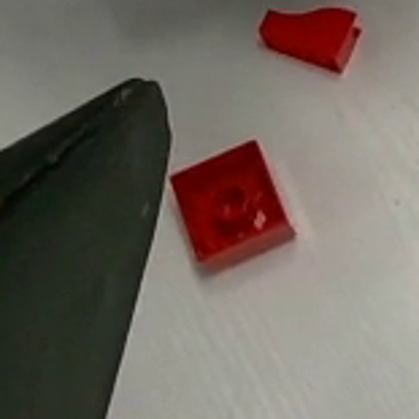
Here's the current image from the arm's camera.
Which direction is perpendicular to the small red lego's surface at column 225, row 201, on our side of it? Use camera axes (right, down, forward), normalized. (-0.22, -0.23, -0.95)
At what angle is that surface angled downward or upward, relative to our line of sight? 14° up
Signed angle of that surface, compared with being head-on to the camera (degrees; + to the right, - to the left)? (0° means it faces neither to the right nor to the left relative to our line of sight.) -12
